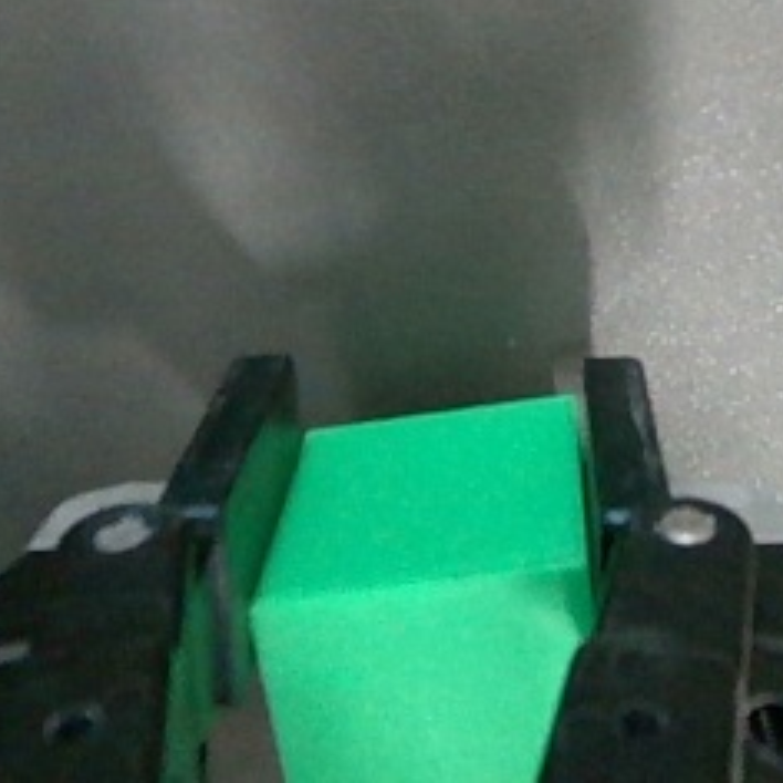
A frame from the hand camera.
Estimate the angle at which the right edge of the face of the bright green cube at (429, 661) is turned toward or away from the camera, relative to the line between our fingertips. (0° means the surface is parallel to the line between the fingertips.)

4° away

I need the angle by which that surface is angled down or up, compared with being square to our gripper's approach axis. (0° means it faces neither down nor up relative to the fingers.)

8° down

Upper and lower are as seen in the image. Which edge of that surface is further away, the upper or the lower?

lower

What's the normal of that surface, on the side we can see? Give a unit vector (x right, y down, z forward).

[-0.01, 0.49, -0.87]

